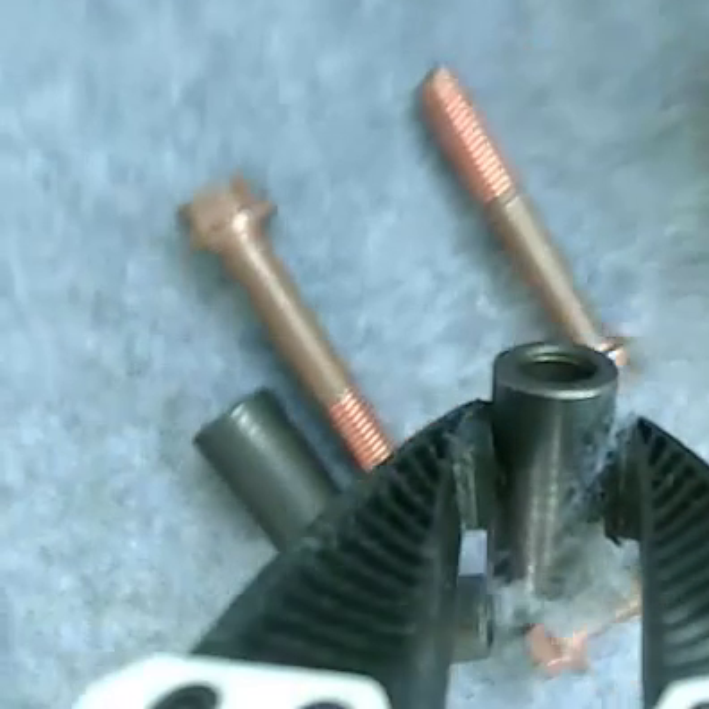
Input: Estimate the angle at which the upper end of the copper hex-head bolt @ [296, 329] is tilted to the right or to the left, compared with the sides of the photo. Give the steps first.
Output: Ends: upper [207, 187]; lower [380, 463]
Result: 32° to the left.
